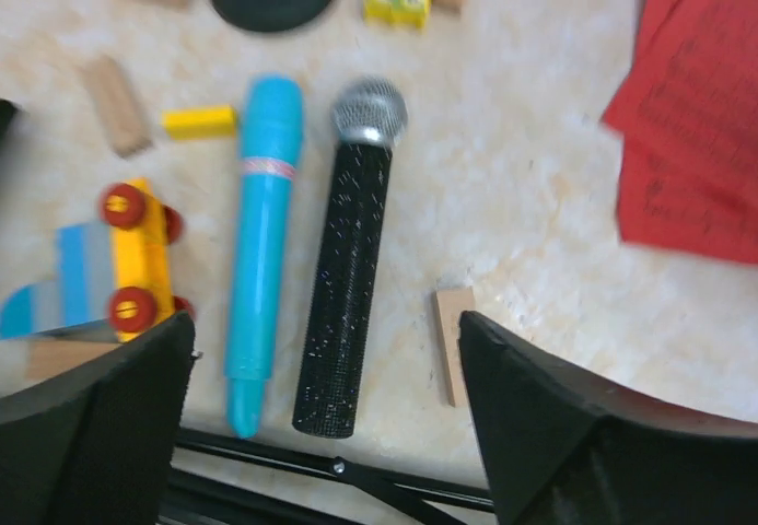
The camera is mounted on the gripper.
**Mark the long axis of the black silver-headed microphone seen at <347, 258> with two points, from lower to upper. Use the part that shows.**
<321, 436> and <373, 78>

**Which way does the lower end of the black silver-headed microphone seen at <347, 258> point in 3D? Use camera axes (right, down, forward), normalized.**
(-0.13, 0.98, -0.15)

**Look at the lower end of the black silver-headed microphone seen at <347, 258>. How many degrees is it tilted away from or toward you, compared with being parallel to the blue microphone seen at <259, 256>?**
toward me by 2°

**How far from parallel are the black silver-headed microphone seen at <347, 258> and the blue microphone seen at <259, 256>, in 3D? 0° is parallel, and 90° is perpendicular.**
5°

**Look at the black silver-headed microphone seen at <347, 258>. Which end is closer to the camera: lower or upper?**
the lower end

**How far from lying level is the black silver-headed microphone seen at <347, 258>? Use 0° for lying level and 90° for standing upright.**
3°

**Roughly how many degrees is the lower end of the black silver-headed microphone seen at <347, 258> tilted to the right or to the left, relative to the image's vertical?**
to the left by 8°

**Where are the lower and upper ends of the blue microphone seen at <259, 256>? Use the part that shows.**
<243, 438> and <275, 75>

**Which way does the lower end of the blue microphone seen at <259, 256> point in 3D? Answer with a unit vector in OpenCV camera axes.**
(-0.06, 0.99, -0.11)

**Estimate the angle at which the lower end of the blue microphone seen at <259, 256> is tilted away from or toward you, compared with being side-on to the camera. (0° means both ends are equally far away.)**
toward me by 7°

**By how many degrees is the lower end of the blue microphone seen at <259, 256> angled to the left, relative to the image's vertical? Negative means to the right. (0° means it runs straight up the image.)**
5

